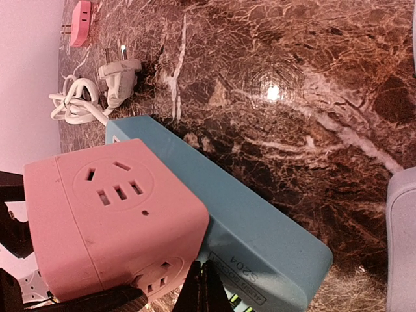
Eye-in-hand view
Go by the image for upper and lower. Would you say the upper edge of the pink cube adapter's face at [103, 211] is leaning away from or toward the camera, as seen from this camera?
away
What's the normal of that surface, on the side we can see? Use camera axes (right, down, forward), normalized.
(0.21, -0.83, -0.52)
